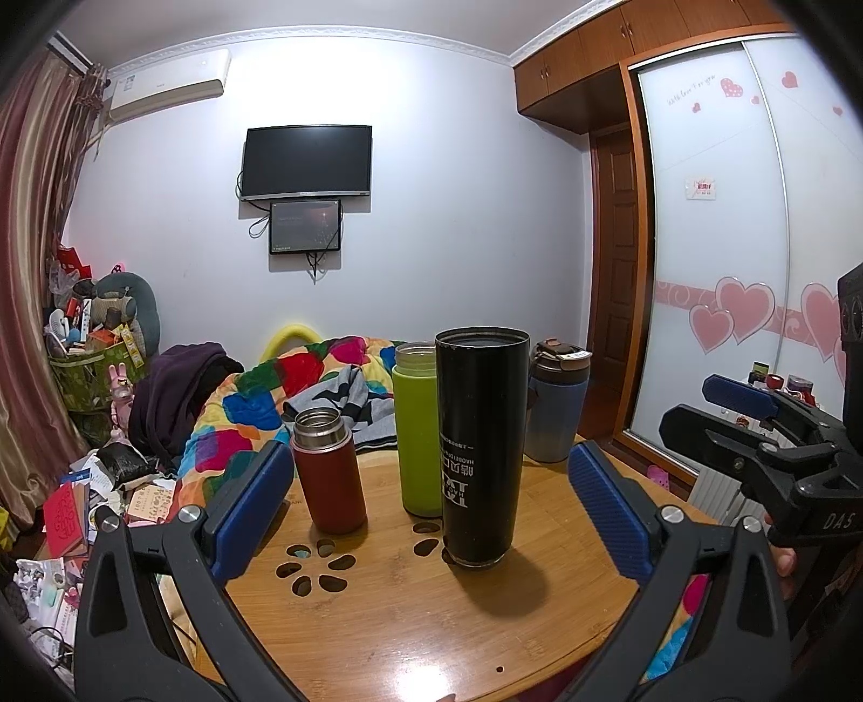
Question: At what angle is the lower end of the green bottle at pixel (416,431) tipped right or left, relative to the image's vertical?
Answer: Right by 3 degrees

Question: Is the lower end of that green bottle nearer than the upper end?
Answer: No

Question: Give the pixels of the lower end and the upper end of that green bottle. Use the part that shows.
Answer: (421,518) and (413,342)

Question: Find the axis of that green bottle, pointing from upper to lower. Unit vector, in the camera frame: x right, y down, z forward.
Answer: x=0.02, y=0.97, z=0.24

